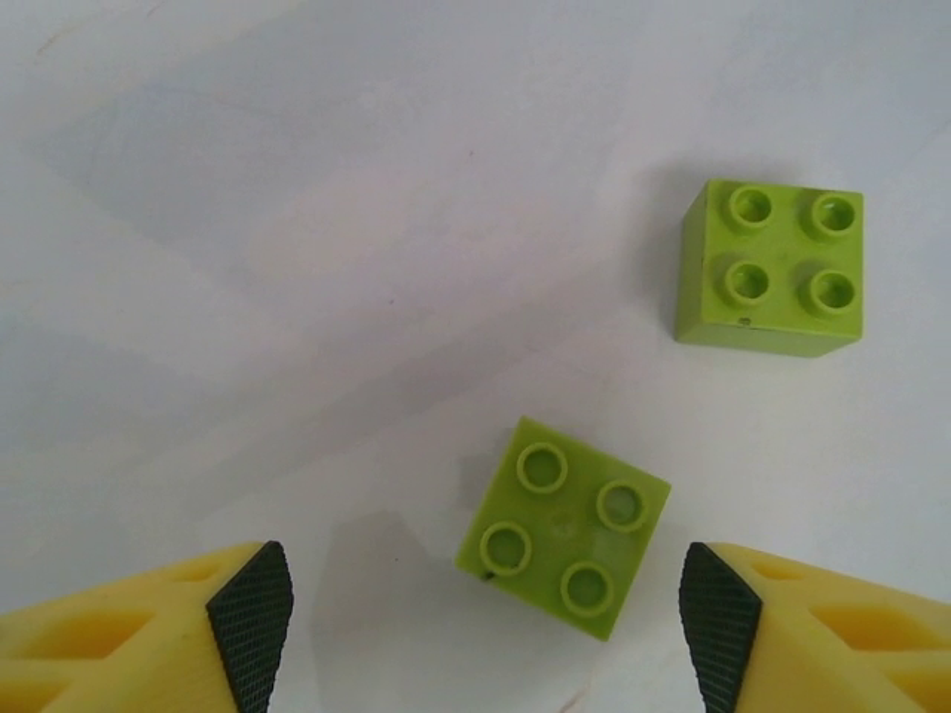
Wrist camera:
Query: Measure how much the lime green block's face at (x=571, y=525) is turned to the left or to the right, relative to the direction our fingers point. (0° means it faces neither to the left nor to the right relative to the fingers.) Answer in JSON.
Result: {"direction": "left", "degrees": 3}
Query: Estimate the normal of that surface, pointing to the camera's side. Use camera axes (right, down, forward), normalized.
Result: (-0.07, -0.21, -0.98)
